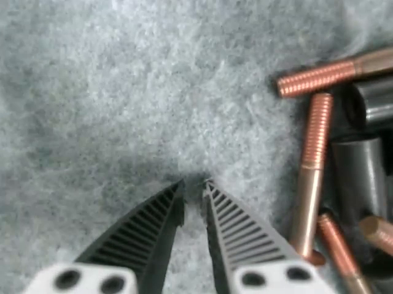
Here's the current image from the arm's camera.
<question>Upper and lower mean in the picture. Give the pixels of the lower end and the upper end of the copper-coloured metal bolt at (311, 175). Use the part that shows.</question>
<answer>(300, 259) and (322, 93)</answer>
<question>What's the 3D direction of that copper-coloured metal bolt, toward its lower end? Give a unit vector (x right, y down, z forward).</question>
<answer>x=-0.10, y=0.99, z=0.09</answer>
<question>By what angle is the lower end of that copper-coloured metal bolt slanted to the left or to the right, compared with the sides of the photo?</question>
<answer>left by 8°</answer>
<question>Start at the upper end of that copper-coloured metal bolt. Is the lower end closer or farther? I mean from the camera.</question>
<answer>farther</answer>
